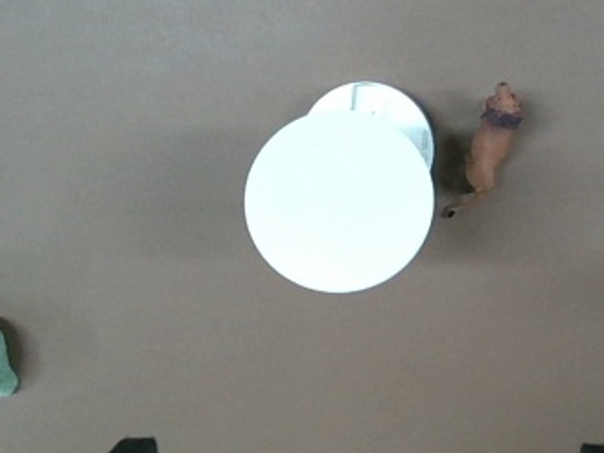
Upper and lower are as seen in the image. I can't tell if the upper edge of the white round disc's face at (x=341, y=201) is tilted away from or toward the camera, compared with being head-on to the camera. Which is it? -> away from the camera
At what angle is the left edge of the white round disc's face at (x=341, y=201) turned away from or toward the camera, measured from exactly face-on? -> 4 degrees away from the camera
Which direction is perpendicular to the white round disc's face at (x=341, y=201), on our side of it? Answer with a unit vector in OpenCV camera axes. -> x=-0.12, y=-0.11, z=-0.99
